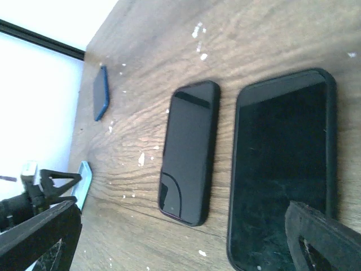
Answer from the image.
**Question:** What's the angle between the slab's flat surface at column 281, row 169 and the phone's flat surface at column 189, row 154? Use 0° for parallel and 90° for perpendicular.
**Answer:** 0°.

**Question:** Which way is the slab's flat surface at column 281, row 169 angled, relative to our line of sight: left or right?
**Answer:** Left.

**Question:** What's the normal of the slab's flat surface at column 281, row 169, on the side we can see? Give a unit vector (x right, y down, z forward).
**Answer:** x=-0.76, y=-0.17, z=-0.62

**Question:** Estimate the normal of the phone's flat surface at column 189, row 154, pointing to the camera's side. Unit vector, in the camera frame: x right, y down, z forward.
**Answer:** x=-0.77, y=-0.17, z=-0.62

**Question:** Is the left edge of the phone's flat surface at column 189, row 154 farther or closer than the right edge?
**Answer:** Farther.

